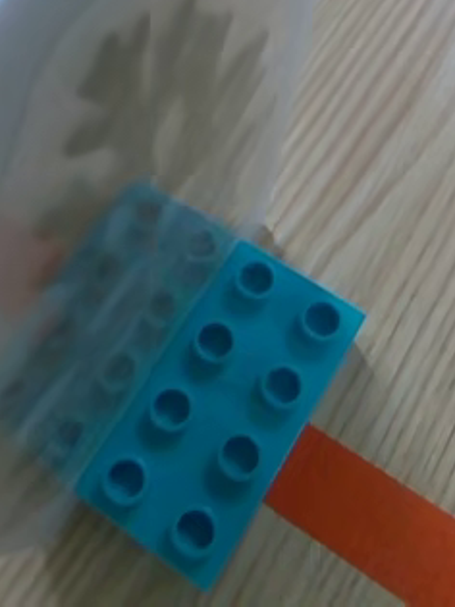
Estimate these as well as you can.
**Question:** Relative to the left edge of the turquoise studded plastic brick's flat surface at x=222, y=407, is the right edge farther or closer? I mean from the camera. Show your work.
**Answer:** Normal (right, down, forward): [0.16, -0.20, -0.97]
Result: Farther.

